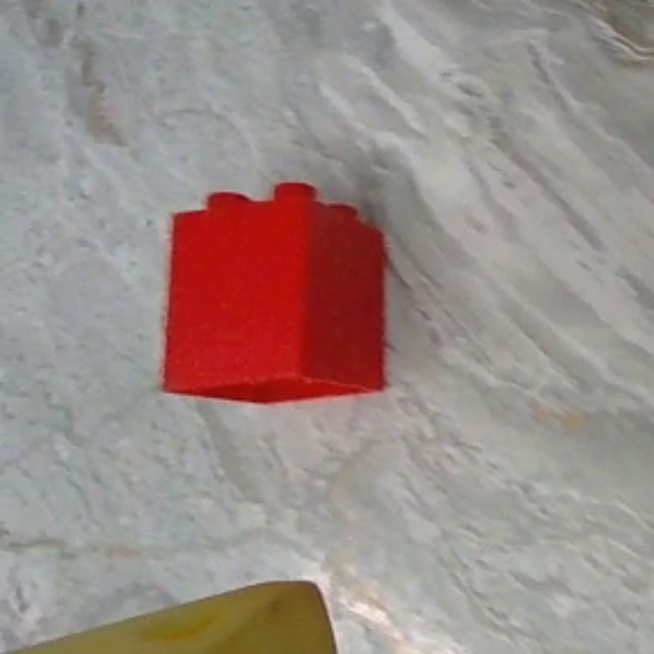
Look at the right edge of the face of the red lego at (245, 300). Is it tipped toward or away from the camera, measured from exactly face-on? Toward the camera
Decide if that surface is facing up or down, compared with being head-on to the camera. Up
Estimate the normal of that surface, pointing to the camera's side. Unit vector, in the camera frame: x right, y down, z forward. x=-0.53, y=-0.15, z=-0.83
